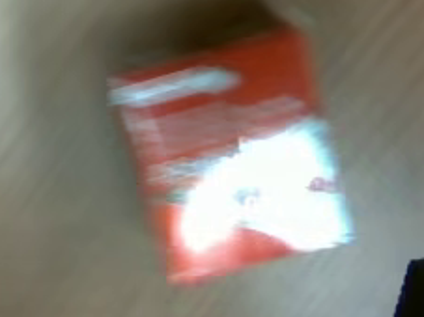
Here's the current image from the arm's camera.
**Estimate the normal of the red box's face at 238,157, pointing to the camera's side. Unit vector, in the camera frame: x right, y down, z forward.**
(0.17, 0.31, -0.94)

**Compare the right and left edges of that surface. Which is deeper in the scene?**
right

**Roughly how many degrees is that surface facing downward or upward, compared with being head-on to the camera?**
18 degrees down

